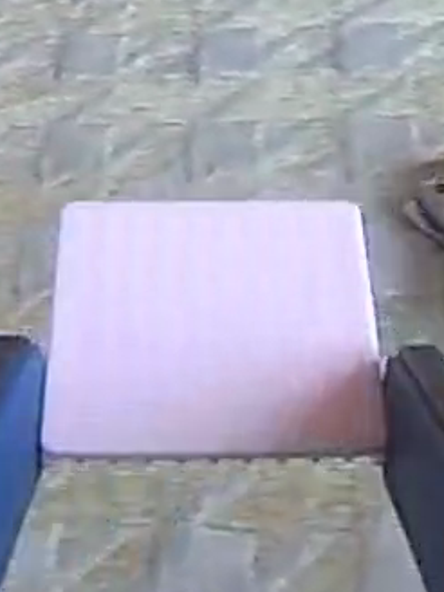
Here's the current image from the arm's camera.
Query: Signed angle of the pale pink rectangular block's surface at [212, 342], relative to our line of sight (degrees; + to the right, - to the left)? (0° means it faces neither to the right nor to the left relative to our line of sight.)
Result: -4
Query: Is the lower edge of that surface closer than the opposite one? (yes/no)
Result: Yes
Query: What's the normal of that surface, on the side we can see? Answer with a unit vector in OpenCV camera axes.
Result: (-0.04, -0.73, -0.68)
